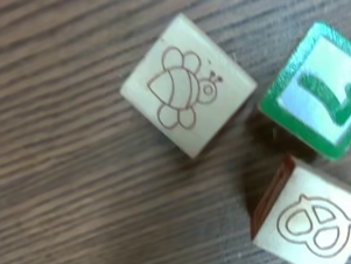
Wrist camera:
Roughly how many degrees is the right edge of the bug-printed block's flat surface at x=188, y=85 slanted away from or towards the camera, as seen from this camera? towards the camera by 7 deg
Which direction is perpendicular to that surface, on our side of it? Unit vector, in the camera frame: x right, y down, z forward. x=-0.16, y=0.07, z=-0.98
